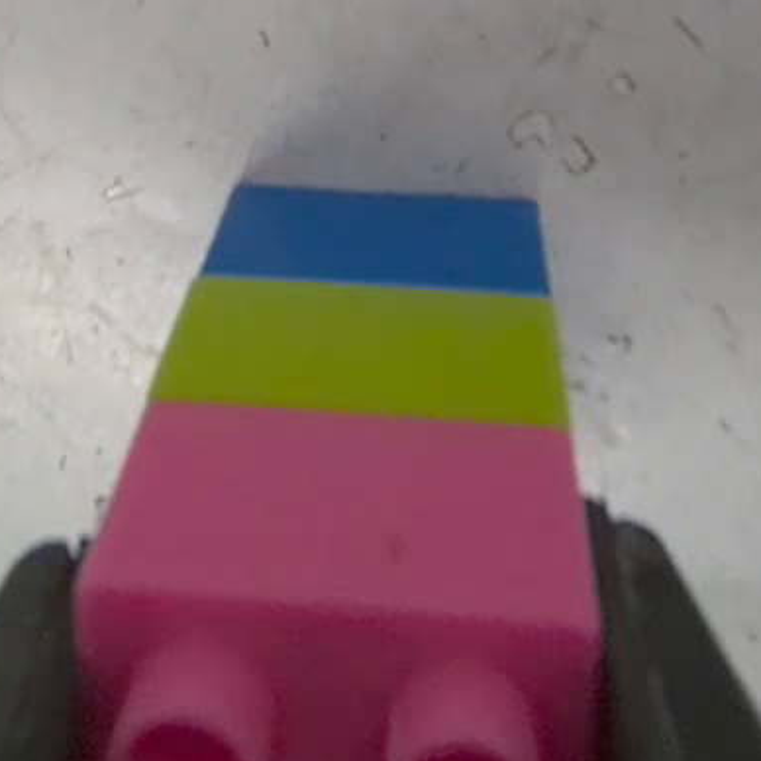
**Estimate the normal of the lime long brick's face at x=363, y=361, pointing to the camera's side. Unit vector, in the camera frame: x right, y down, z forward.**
[0.04, -0.85, -0.53]

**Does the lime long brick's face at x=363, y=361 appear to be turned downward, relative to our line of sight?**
nope

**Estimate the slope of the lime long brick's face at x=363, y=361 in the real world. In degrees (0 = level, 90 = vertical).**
88°

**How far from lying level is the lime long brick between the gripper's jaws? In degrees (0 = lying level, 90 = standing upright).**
0°

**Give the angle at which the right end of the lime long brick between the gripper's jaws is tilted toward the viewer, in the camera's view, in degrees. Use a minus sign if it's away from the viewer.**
3

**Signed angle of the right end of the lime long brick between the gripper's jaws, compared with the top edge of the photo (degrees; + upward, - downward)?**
-5

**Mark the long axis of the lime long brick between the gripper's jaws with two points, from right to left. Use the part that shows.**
x=568, y=368 and x=159, y=333

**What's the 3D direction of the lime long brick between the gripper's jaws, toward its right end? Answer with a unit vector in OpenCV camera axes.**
[1.00, 0.07, -0.03]

